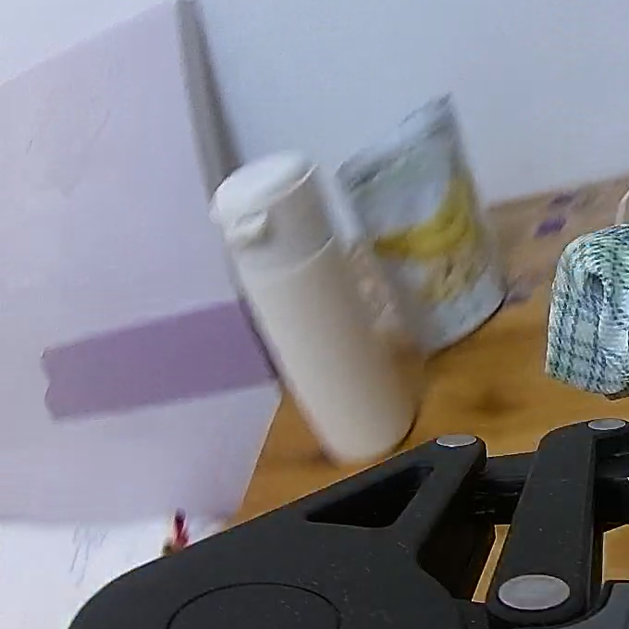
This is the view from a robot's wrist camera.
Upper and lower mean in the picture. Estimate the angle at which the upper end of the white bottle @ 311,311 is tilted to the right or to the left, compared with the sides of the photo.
25° to the left

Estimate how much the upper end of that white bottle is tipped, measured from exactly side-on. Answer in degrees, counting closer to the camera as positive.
28

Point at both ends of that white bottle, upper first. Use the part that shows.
251,162 and 386,454

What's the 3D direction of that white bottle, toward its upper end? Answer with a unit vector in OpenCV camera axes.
x=-0.39, y=-0.80, z=-0.45

